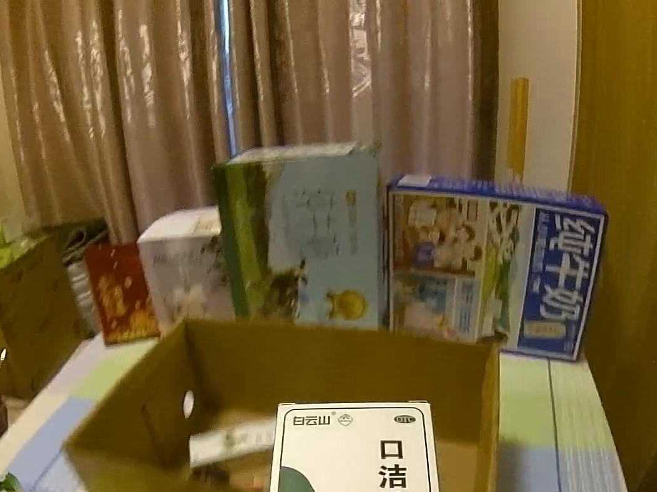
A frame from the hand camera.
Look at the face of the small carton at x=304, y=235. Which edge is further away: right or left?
left
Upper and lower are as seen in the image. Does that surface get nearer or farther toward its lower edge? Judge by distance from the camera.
farther
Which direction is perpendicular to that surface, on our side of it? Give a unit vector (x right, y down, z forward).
[-0.17, 0.35, -0.92]
